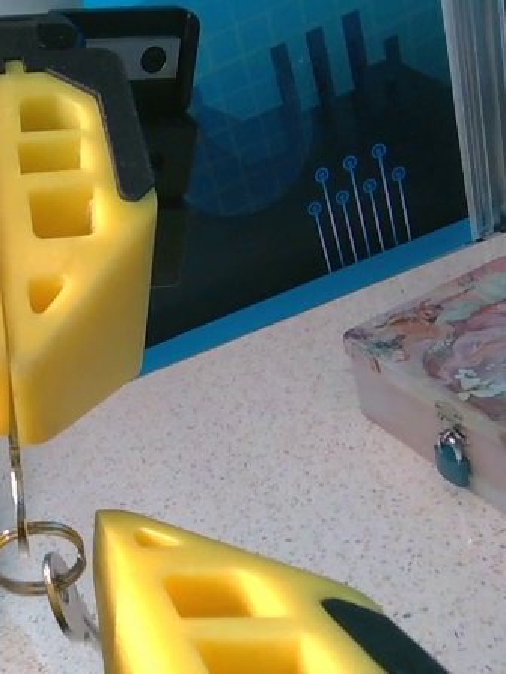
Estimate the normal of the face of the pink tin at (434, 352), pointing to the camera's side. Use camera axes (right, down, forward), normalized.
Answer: x=-0.22, y=-0.82, z=-0.53
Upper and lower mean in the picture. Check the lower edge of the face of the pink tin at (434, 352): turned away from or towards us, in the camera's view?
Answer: Towards us
